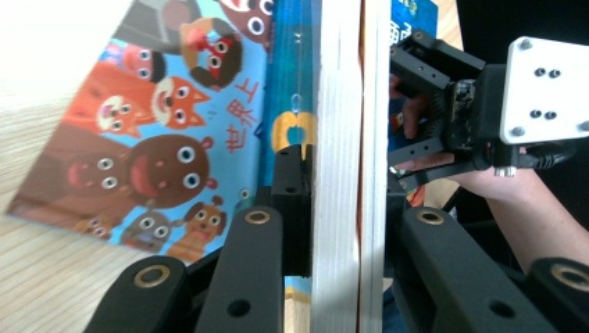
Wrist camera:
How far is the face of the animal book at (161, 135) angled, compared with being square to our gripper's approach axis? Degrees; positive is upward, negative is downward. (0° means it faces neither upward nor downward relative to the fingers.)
14
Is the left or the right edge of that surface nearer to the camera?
the left edge
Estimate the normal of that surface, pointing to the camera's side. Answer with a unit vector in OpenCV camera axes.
[0.63, 0.05, -0.78]
